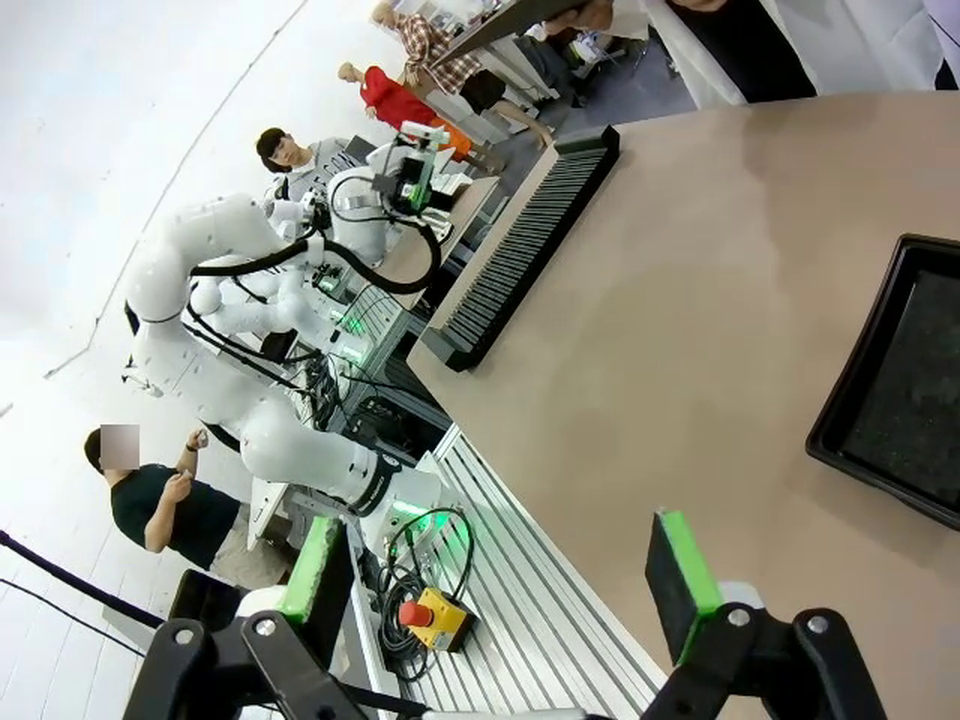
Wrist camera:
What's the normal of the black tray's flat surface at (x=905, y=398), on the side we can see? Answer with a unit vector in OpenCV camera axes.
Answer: [-0.78, -0.50, -0.36]
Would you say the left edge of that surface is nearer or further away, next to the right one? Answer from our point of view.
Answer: further away
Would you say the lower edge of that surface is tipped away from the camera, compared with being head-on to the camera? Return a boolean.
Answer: false
